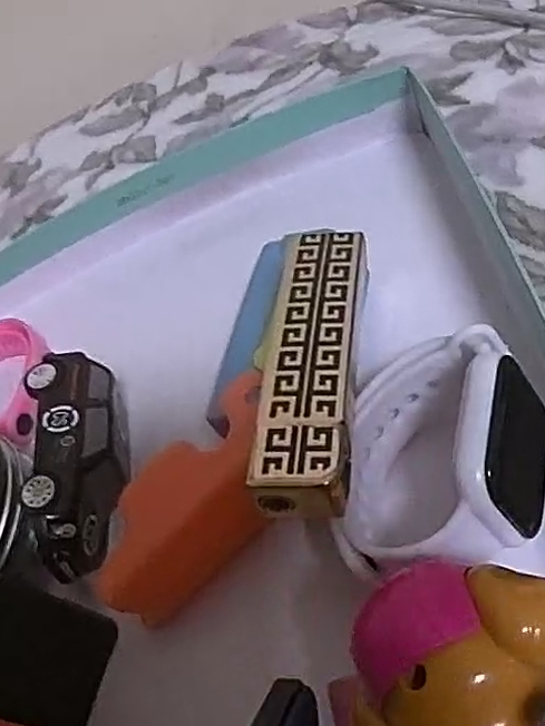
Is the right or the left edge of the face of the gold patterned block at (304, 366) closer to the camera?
Right
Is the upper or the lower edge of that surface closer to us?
Lower
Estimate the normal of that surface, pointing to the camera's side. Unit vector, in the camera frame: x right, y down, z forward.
x=-0.22, y=-0.63, z=-0.75
